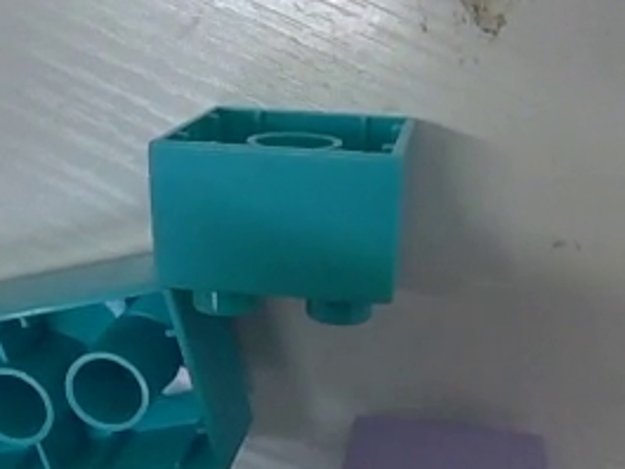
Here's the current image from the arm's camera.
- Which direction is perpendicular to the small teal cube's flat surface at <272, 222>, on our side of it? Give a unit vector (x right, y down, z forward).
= x=-0.15, y=0.23, z=-0.96
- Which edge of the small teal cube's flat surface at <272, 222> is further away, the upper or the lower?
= the lower edge
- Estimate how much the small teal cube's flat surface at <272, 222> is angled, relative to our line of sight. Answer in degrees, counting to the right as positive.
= -11
